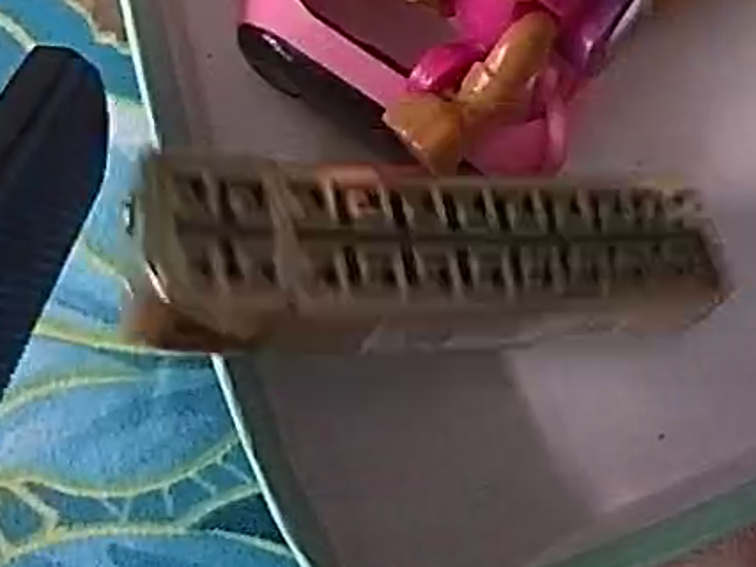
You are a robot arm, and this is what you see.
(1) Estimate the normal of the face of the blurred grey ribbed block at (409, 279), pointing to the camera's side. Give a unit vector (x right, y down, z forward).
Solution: (0.36, -0.17, -0.92)
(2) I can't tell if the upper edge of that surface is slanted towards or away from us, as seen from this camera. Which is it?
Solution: Away.
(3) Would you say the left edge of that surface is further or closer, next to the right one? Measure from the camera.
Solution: Closer.
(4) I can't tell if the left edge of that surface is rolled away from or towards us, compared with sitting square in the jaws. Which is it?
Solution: Towards.
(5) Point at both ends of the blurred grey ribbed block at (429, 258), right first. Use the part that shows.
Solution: (726, 254) and (132, 237)
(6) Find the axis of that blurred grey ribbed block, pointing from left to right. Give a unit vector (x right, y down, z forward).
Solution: (0.93, 0.03, 0.37)
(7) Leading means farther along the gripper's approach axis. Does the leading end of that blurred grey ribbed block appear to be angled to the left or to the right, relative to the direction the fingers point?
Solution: Right.
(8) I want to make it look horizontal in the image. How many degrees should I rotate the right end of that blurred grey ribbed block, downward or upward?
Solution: Turn it 2 degrees up.
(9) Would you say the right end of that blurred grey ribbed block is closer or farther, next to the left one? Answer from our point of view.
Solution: Farther.
